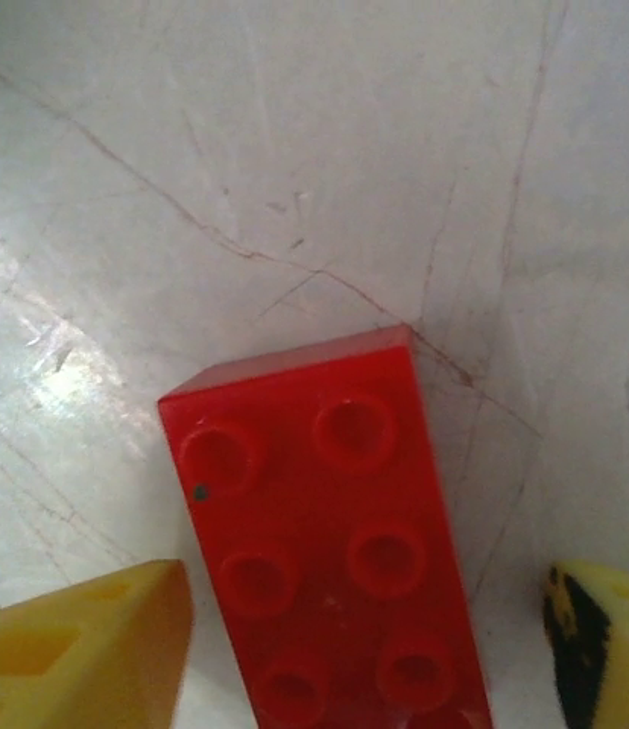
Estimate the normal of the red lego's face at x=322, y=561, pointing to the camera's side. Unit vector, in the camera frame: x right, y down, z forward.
[-0.12, 0.22, -0.97]

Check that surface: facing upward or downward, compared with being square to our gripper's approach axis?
Upward.

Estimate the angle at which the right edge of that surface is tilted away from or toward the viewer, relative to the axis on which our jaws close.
2° toward the viewer.

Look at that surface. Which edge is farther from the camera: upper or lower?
The lower edge.

